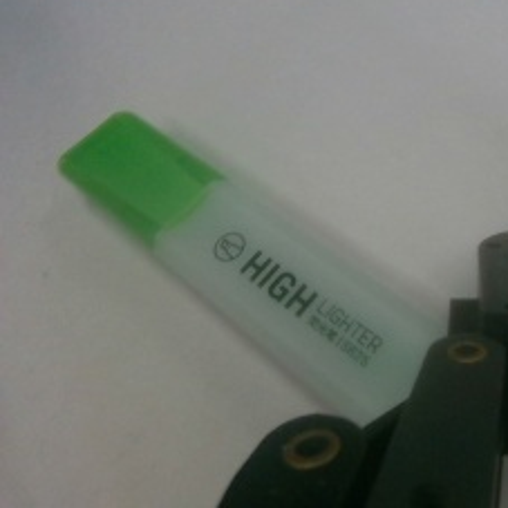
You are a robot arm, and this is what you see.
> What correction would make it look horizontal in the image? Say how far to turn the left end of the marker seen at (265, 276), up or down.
Turn it down by 38°.
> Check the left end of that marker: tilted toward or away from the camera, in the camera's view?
Away from the camera.
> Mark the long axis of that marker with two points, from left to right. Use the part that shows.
(86, 136) and (412, 390)
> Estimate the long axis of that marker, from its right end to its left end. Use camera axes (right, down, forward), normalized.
x=-0.70, y=-0.59, z=0.41
